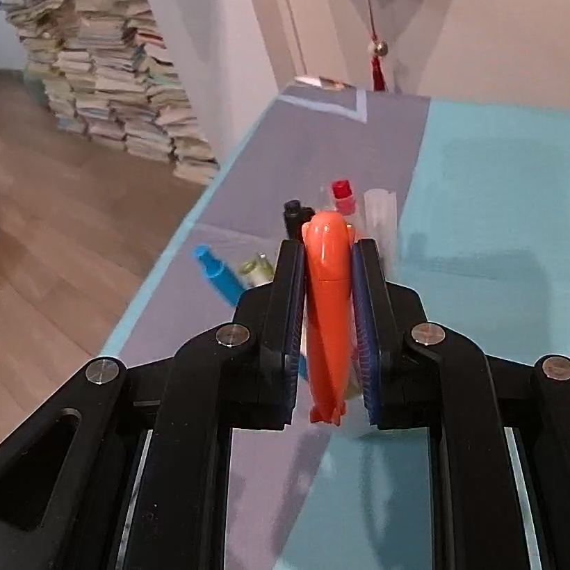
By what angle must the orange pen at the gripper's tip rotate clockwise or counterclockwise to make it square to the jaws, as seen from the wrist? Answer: Turn it clockwise by 1 degree
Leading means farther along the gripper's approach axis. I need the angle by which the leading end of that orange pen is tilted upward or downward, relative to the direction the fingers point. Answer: Upward by 70 degrees
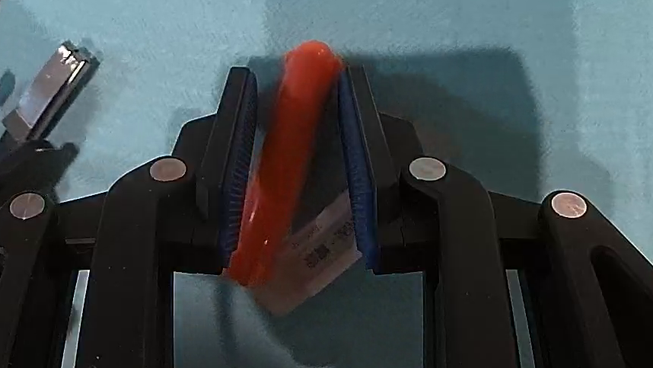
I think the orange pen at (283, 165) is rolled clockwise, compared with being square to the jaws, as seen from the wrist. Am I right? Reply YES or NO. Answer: YES
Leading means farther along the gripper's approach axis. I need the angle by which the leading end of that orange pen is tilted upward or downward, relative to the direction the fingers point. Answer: Upward by 51 degrees
